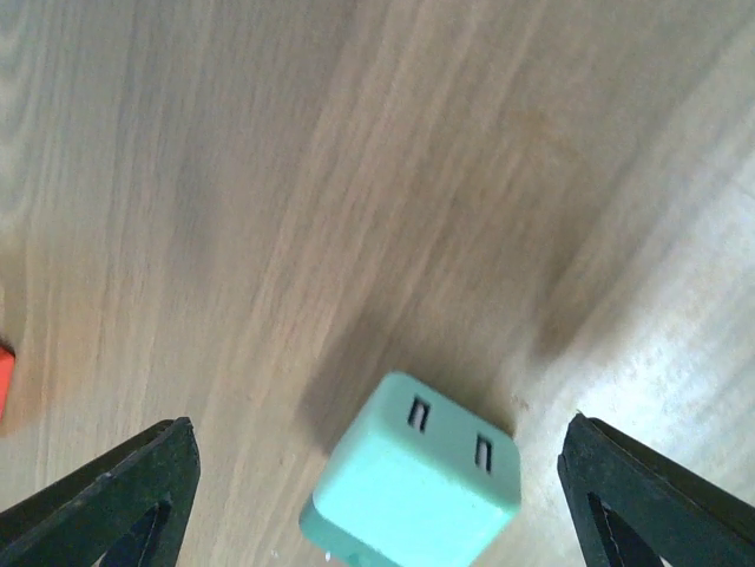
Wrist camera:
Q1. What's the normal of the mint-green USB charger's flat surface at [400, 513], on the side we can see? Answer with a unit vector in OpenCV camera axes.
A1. (-0.23, 0.34, -0.91)

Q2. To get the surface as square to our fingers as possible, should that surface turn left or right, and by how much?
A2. turn it right by 13 degrees

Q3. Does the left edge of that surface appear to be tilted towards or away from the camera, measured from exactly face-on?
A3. away

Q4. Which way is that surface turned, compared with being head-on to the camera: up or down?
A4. down

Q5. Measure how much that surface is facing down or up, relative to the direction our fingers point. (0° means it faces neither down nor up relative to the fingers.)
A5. up by 6 degrees

